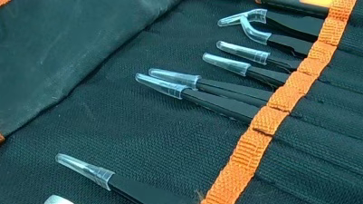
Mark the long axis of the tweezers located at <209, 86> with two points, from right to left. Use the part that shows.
<270, 101> and <148, 71>
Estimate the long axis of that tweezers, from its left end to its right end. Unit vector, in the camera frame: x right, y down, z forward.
[0.88, 0.22, -0.42]
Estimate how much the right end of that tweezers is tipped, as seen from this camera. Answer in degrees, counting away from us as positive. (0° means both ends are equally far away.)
-22
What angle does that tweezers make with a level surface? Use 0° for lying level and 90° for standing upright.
2 degrees
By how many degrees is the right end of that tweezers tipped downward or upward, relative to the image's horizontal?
down by 14 degrees
